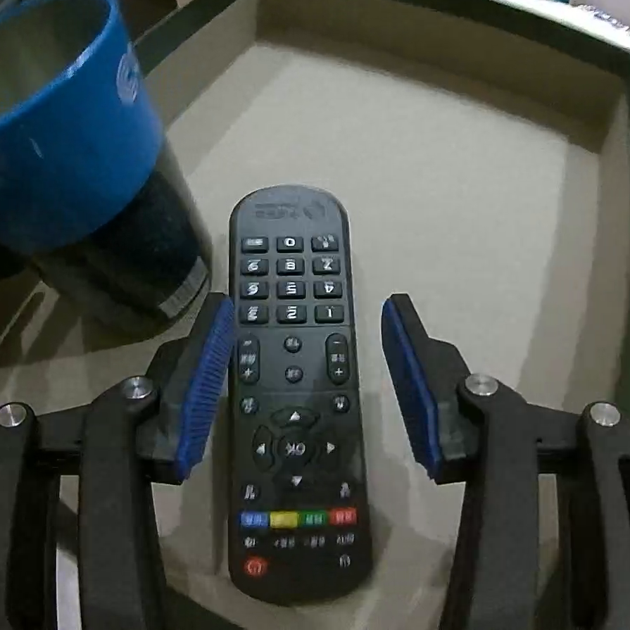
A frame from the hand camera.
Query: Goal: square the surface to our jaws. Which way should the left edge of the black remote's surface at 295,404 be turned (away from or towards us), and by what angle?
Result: 0°
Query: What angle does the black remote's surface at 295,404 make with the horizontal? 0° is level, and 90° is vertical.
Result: 4°
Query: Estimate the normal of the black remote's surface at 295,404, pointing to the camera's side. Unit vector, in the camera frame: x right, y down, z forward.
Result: (0.03, -0.33, -0.94)
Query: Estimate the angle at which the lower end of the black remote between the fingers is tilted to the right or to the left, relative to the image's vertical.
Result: 2° to the right
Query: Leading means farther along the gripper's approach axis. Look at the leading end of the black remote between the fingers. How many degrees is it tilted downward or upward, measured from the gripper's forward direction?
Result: 41° upward
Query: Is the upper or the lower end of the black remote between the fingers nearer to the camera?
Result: The lower end
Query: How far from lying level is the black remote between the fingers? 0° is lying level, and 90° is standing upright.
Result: 2°
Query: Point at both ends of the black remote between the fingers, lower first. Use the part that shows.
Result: 304,603 and 287,185
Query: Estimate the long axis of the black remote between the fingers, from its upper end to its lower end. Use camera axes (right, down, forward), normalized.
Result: (0.06, 0.94, -0.33)
